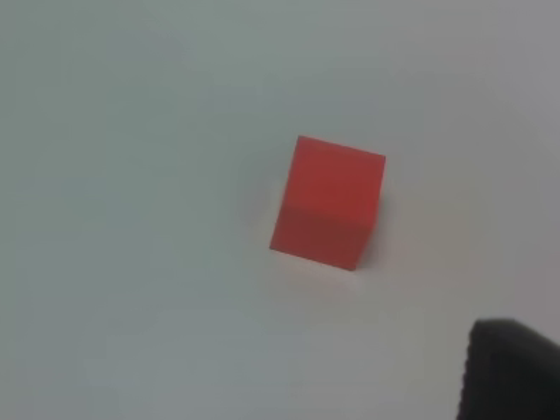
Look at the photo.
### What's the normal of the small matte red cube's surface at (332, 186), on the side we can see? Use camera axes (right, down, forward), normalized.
(0.19, -0.55, -0.81)

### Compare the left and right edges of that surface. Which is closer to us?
left

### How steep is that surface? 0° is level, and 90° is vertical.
2 deg

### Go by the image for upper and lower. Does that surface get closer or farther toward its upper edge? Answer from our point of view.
farther

